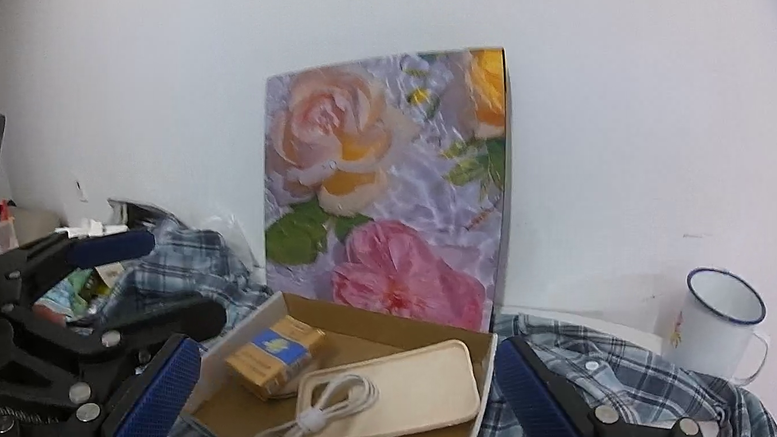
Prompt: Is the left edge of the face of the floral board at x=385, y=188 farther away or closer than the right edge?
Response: Farther away.

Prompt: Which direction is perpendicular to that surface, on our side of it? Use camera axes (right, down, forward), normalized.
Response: x=-0.41, y=0.09, z=-0.91

